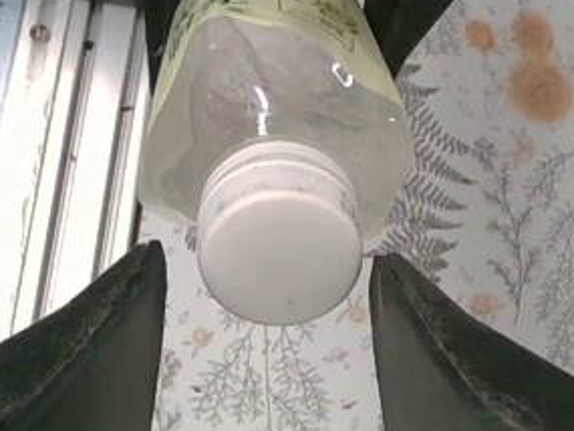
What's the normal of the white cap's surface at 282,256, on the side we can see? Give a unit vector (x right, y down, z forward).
[0.03, 0.47, -0.88]
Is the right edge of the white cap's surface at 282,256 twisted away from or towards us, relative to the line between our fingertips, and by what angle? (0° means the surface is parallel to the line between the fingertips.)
2° away
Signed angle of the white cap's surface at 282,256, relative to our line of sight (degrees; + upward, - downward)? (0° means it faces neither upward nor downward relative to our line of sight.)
-31
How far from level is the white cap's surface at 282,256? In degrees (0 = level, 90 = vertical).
40°
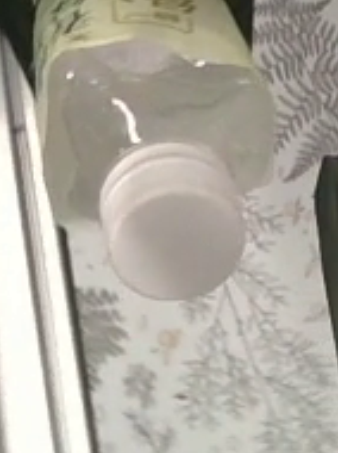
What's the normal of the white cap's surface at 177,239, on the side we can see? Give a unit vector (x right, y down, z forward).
[0.12, 0.54, -0.83]
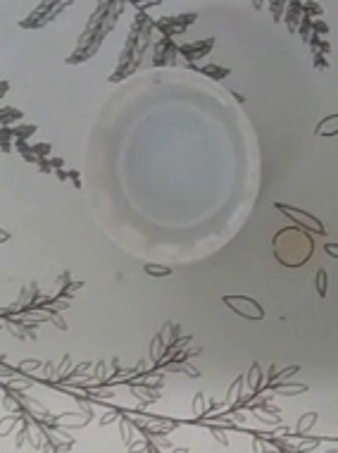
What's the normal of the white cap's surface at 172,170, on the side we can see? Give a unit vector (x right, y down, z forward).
[-0.14, 0.11, -0.98]
